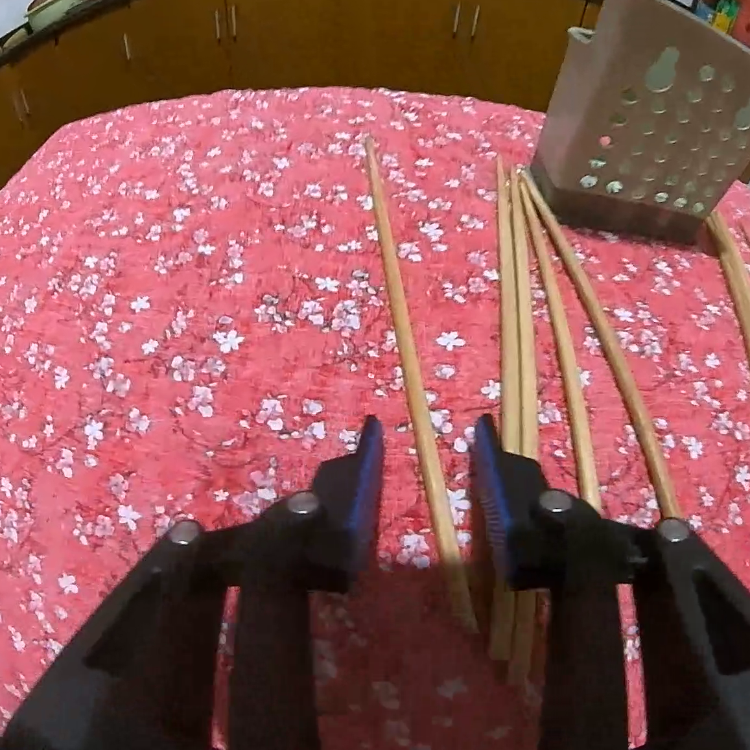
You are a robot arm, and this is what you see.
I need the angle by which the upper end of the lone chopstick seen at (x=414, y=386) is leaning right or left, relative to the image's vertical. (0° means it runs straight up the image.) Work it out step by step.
Ends: upper (x=367, y=135); lower (x=468, y=633)
Result: 12° left
